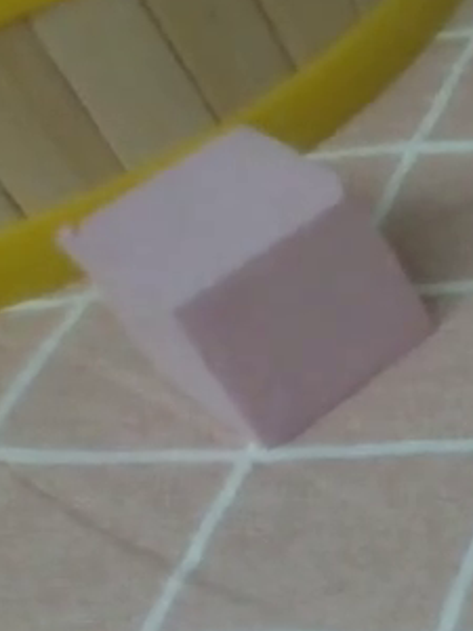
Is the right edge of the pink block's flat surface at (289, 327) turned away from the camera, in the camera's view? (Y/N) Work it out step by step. Normal (right, down, forward): x=0.50, y=0.38, z=-0.78
Result: Y
